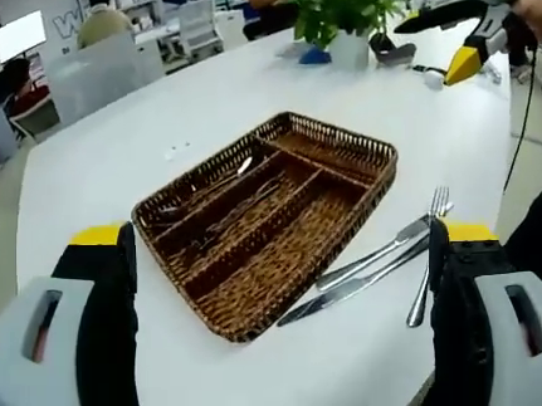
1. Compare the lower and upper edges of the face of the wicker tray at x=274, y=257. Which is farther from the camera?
the upper edge
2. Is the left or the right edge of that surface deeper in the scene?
the left edge
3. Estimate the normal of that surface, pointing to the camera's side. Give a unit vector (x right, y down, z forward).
x=-0.16, y=-0.64, z=-0.76
